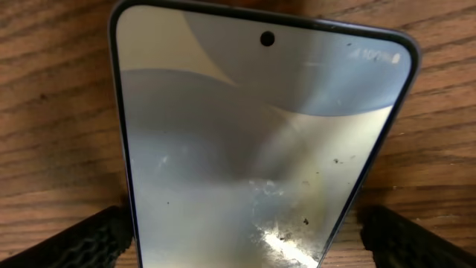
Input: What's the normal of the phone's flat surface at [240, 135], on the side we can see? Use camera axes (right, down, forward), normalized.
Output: [-0.01, 0.48, -0.88]
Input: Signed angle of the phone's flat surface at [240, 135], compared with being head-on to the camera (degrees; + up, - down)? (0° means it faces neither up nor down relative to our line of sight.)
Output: -29
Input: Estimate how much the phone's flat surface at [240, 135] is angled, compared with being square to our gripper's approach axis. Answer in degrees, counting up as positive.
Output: -2
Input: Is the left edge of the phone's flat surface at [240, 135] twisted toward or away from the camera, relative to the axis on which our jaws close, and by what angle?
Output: 0 degrees.
